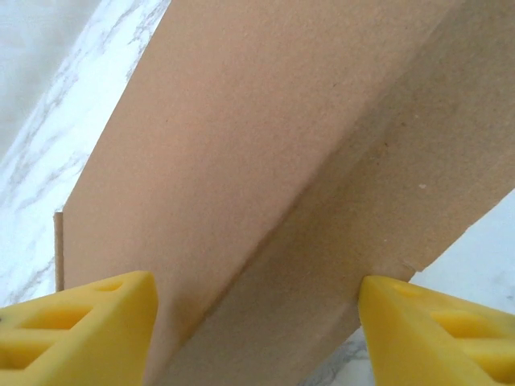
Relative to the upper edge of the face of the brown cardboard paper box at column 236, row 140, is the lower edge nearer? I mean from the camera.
yes

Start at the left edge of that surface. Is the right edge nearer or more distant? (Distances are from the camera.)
nearer

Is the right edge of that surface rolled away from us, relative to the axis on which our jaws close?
no

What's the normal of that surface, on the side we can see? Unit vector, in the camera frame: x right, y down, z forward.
x=-0.71, y=-0.23, z=-0.67

